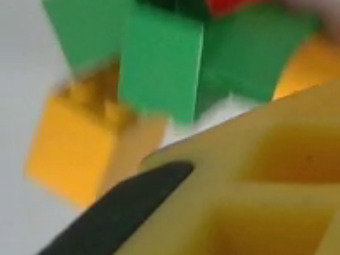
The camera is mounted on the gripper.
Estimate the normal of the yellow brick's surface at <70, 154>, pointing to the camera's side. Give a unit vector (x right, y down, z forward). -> x=-0.60, y=0.43, z=-0.68
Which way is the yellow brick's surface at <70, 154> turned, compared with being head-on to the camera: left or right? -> Left
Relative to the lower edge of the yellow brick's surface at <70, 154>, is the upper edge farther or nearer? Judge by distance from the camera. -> Nearer
